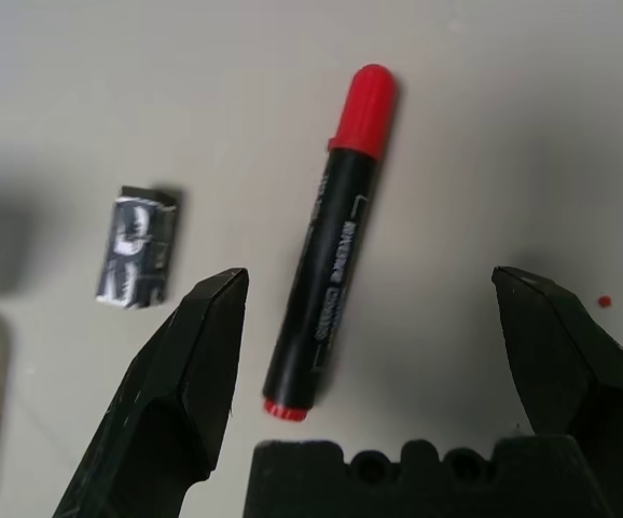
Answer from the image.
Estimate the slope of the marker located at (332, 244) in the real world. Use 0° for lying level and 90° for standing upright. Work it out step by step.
Ends: upper (380, 65); lower (285, 420)
Axis, lower to upper (right, down, forward): (0.26, -0.97, -0.01)
Up: (-0.19, -0.04, -0.98)
Result: 0 degrees.
